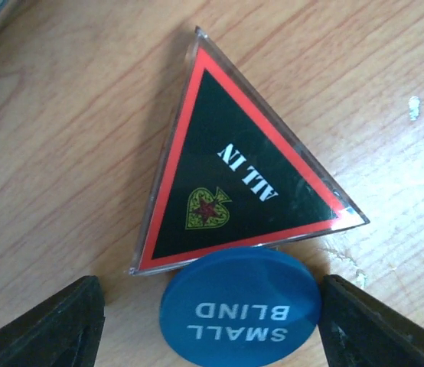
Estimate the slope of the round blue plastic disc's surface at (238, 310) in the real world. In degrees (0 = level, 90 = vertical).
8 deg

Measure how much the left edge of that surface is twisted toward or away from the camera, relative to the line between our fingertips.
2 deg toward

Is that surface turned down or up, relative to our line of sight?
down

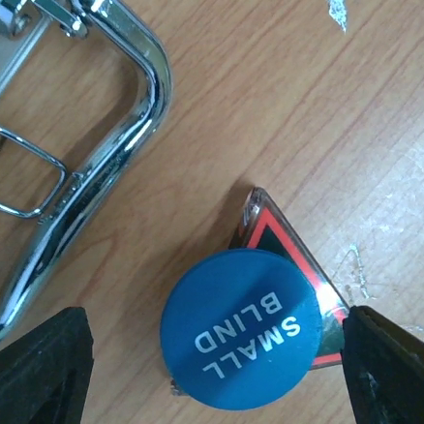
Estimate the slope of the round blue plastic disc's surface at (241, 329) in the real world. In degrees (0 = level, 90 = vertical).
2 deg

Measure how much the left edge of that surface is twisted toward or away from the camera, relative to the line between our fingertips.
7 deg toward

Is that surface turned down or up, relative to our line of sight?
down

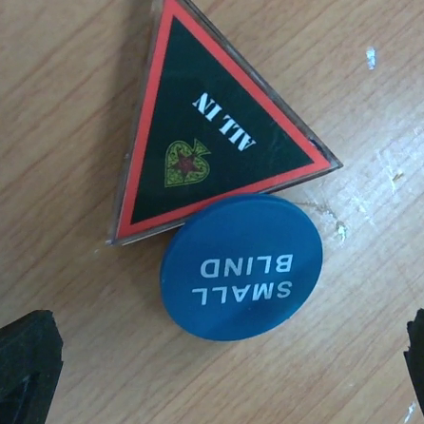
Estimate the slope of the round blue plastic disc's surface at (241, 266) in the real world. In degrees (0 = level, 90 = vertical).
10 deg

